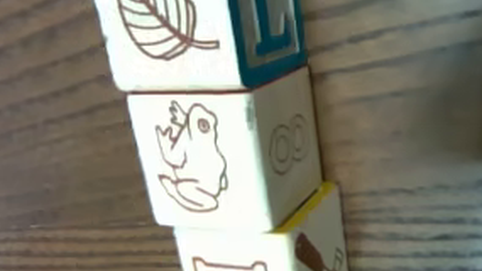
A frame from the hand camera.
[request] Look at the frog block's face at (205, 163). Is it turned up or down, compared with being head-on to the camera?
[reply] Down
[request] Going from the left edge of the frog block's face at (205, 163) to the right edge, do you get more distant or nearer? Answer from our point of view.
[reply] Nearer
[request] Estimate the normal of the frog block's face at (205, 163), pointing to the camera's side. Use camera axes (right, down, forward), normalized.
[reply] x=-0.50, y=0.29, z=-0.82
